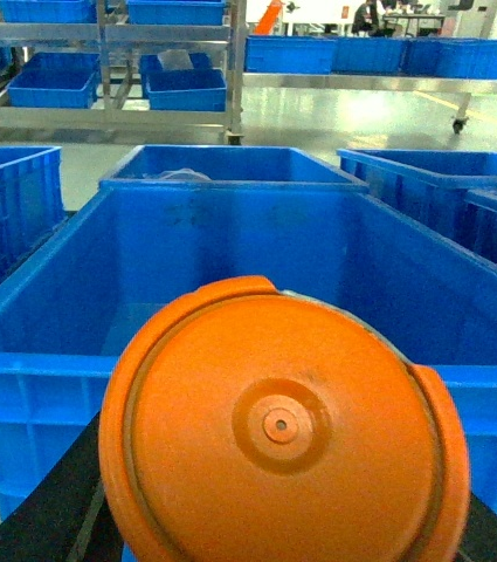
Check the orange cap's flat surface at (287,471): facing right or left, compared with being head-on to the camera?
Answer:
Right
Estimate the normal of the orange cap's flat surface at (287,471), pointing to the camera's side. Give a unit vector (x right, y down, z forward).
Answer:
(0.11, -0.26, -0.96)
